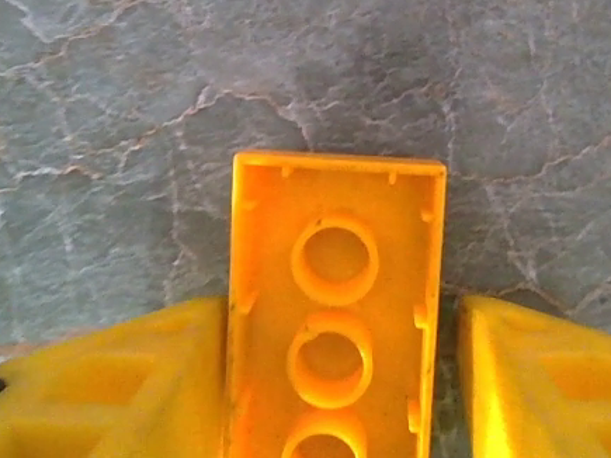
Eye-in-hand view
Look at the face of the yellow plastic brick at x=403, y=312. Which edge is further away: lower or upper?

lower

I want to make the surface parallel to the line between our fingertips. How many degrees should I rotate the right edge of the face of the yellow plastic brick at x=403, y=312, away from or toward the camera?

turn it away from the camera by 4 deg

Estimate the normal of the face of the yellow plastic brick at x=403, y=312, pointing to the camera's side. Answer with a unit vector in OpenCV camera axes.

x=-0.13, y=0.22, z=-0.97

